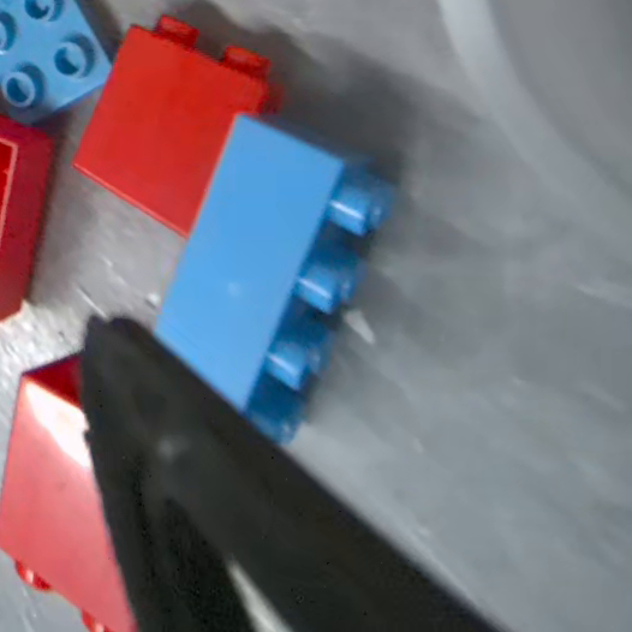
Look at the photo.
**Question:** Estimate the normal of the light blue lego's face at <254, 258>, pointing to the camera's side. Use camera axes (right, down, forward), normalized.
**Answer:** x=-0.21, y=0.14, z=-0.97

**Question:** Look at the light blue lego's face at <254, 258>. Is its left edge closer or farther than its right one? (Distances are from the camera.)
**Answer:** farther

